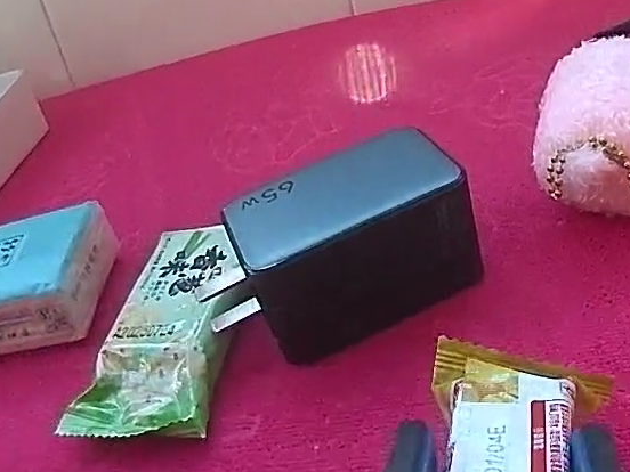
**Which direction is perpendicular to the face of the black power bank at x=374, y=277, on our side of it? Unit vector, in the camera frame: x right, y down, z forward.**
x=0.29, y=0.47, z=-0.83

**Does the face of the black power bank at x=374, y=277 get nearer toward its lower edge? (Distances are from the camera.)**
No.

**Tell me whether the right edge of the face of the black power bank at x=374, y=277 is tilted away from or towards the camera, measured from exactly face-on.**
Away from the camera.

